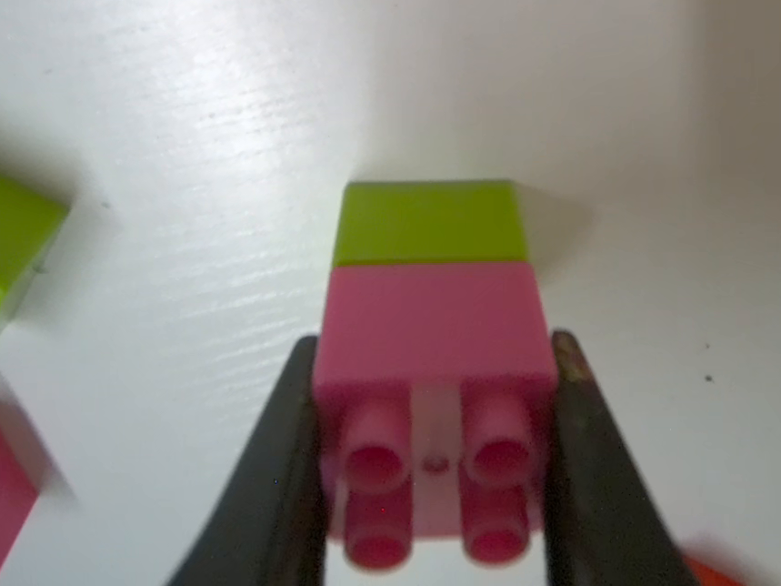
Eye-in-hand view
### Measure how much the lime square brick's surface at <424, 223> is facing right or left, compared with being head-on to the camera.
4 degrees right

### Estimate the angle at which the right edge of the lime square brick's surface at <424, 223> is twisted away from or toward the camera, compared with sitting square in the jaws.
2 degrees away from the camera

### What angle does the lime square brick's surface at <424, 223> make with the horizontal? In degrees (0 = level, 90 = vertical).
83 degrees

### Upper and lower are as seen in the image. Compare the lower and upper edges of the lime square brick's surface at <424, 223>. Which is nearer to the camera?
the lower edge

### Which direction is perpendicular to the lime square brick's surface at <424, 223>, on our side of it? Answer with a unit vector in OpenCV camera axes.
x=0.02, y=-0.80, z=-0.60

